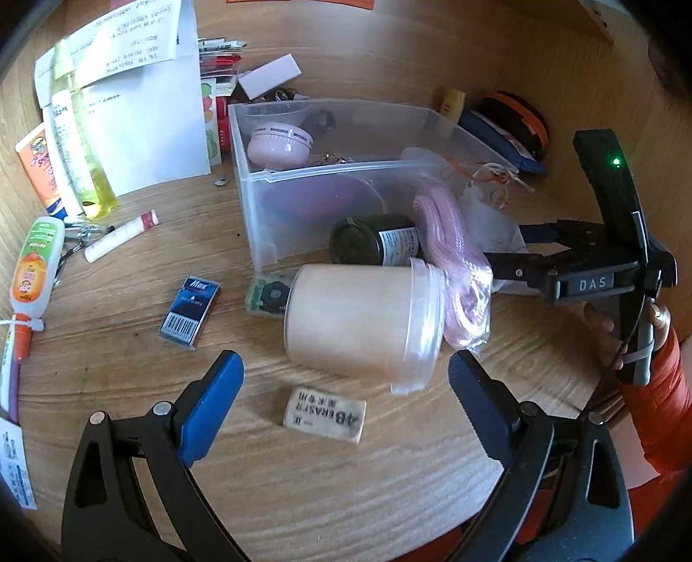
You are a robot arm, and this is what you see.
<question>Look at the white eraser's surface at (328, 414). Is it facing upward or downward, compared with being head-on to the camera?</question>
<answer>upward</answer>
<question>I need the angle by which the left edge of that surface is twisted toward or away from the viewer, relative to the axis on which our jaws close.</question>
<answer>toward the viewer by 7°</answer>
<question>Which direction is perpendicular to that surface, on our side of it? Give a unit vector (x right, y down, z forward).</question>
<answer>(0.13, -0.60, -0.79)</answer>
